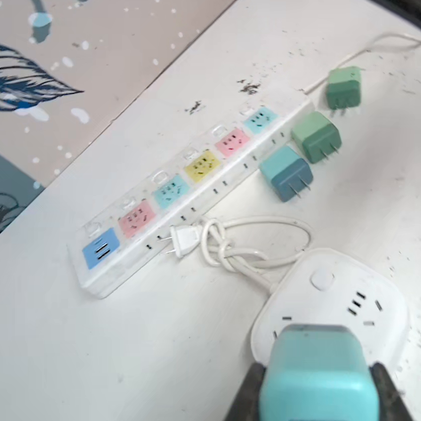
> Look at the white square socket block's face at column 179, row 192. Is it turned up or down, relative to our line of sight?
up
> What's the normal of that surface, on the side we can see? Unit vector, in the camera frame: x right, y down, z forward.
[-0.46, -0.56, -0.69]
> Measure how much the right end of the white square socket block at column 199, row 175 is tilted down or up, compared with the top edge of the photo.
39° up
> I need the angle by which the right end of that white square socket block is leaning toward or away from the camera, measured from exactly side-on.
3° away
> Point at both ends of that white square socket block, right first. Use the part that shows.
column 304, row 91 and column 73, row 278
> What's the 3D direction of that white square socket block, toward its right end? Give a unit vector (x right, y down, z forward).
[0.77, -0.64, 0.00]
